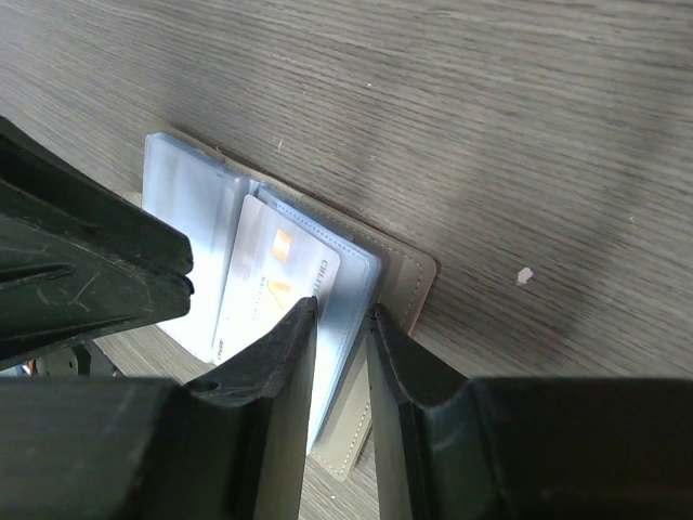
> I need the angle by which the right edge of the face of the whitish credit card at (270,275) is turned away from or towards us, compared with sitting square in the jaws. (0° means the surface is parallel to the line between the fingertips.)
37° towards.
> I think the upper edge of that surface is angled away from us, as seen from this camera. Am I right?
No.
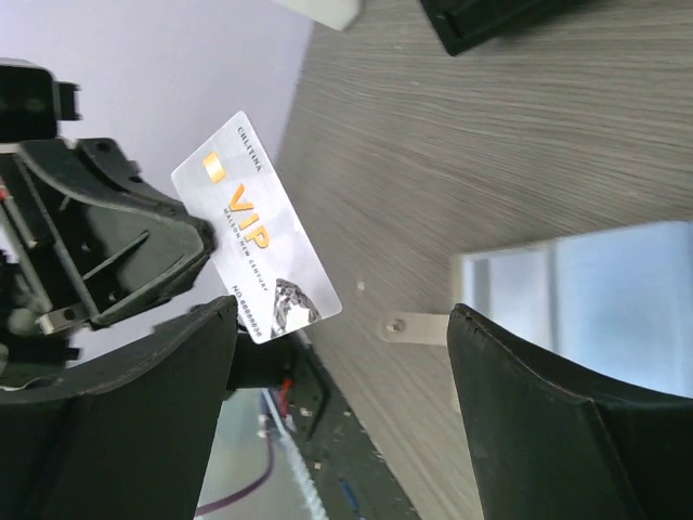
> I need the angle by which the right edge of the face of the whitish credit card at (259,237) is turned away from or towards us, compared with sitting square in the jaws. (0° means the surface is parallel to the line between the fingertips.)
30° towards.
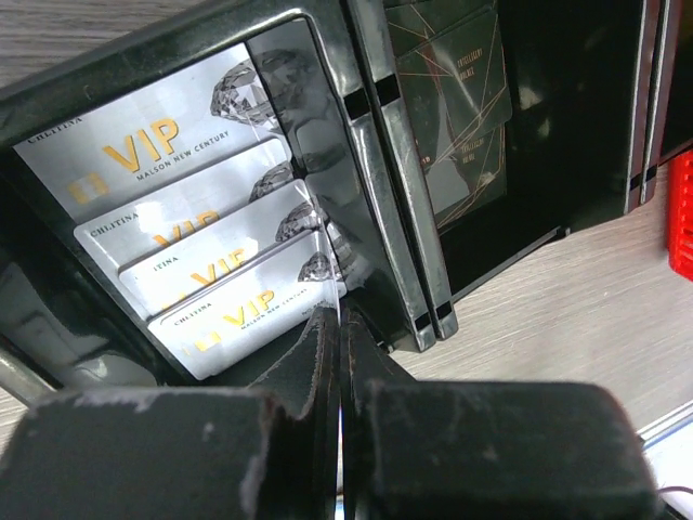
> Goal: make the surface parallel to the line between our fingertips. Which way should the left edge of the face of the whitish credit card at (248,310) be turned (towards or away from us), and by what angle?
Turn it 28° away from us.
